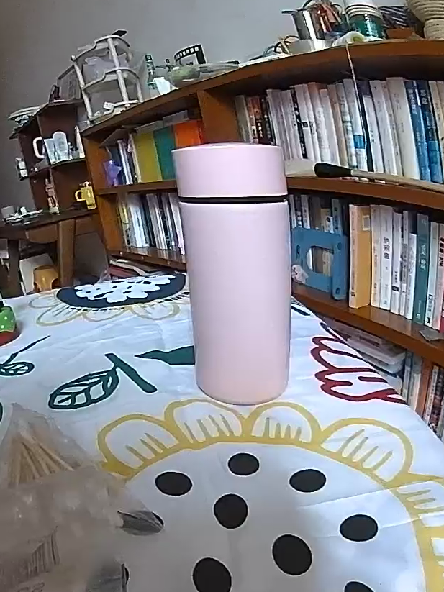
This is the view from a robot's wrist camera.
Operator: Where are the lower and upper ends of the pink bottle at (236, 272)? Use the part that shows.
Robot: (237, 403) and (225, 143)
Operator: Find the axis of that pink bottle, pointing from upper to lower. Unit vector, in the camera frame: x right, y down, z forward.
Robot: (0.02, 0.94, 0.34)
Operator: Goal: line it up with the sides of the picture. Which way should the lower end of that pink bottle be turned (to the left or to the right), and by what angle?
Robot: turn it to the left by 3°
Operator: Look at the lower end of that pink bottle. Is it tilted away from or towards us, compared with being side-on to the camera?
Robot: away from us
